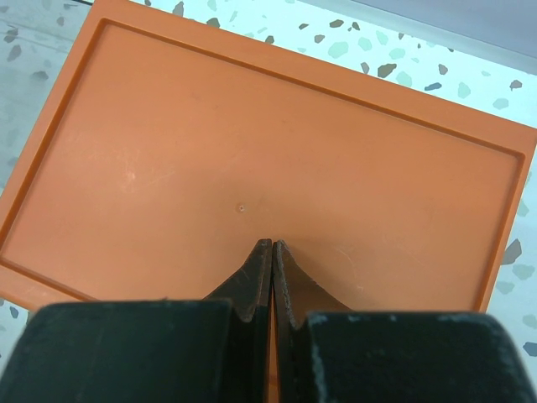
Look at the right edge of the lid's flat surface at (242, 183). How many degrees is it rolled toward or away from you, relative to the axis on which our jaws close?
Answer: toward by 4°
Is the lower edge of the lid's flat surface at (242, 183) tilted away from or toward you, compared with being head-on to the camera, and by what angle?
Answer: toward by 11°
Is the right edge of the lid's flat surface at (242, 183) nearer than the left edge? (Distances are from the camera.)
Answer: yep
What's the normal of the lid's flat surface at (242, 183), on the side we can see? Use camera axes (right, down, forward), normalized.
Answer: (-0.09, -0.13, -0.99)
